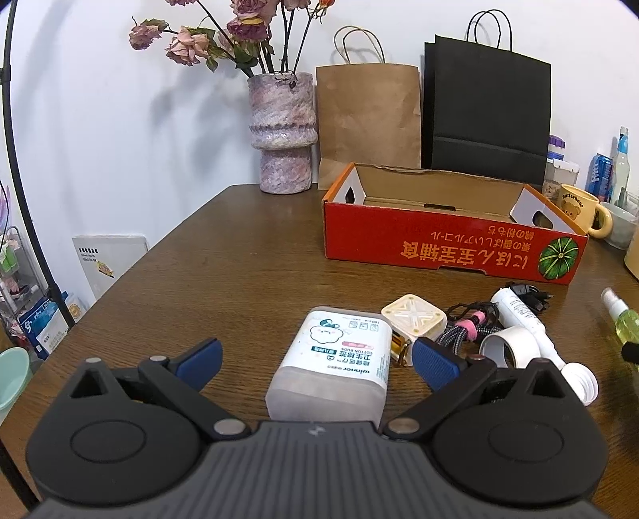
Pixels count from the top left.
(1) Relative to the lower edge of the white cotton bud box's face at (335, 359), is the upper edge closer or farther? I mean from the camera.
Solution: Farther.
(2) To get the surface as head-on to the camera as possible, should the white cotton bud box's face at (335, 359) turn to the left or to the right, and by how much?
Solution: Turn it 3° left.
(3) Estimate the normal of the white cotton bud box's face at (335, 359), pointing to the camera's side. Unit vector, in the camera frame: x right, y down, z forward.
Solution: [0.00, -0.89, -0.45]
